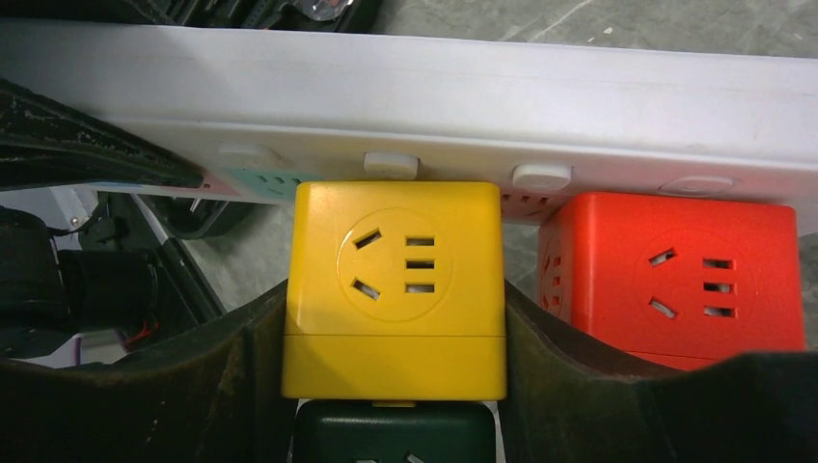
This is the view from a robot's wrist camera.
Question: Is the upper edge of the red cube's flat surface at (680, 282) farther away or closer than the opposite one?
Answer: farther away

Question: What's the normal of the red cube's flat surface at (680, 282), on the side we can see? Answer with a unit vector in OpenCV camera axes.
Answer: (-0.03, -0.23, -0.97)

